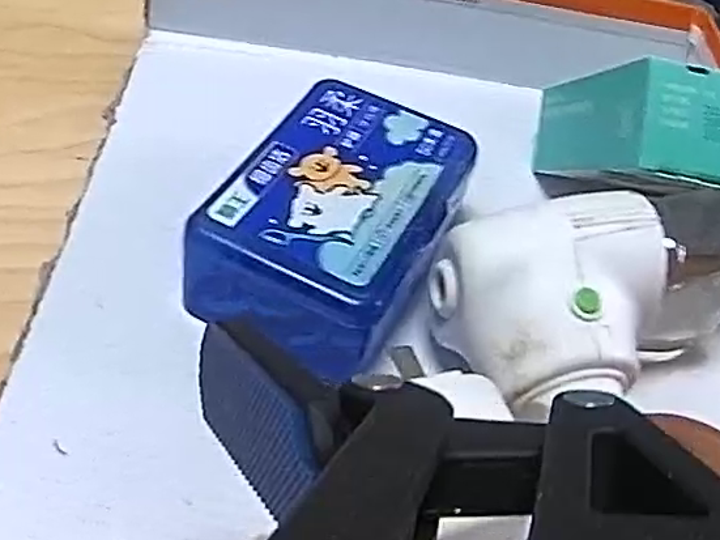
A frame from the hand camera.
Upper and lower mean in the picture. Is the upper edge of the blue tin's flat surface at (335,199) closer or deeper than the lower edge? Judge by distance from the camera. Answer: deeper
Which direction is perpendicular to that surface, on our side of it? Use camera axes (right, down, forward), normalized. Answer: x=0.18, y=-0.70, z=-0.69
